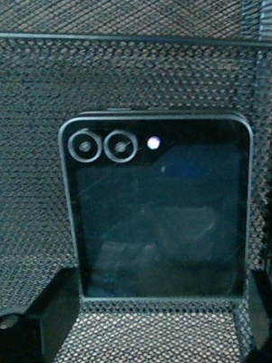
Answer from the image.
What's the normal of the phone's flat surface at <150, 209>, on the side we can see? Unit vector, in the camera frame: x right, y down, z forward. [-0.12, 0.37, -0.92]
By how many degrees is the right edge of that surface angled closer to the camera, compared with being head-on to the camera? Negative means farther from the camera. 5
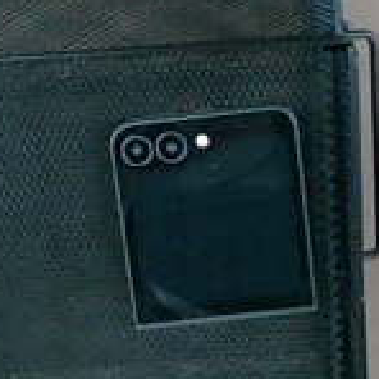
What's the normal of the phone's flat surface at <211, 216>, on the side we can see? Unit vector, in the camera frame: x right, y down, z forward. [-0.05, 0.22, -0.97]
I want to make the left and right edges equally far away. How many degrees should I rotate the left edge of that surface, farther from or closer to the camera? turn it 2° closer to the camera
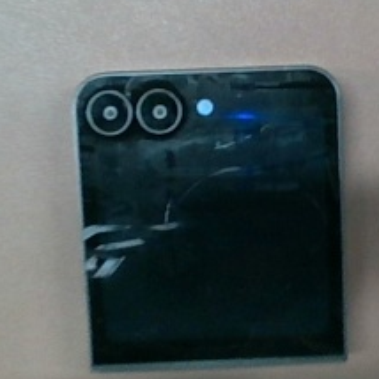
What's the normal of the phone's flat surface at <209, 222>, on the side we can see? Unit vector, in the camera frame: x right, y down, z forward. [-0.07, 0.13, -0.99]
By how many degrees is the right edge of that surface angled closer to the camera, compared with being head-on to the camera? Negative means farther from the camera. 2
